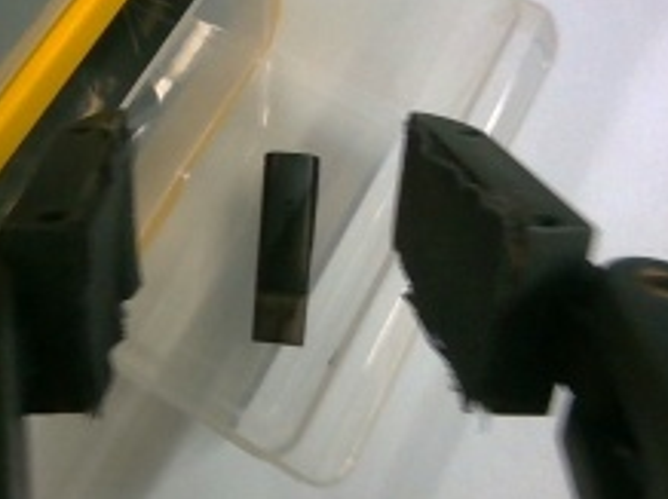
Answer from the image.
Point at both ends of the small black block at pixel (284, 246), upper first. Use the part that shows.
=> (293, 152) and (275, 344)
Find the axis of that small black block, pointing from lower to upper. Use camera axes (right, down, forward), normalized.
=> [0.09, -0.99, 0.13]
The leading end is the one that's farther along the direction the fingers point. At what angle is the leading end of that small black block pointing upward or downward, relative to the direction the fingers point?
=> 57° up
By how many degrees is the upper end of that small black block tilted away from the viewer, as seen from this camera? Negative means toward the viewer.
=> 7
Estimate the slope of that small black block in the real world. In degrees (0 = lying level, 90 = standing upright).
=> 5°
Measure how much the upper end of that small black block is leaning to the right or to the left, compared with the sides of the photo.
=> 5° right
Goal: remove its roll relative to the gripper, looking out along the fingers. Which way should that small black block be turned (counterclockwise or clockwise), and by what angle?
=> turn it 8° CCW
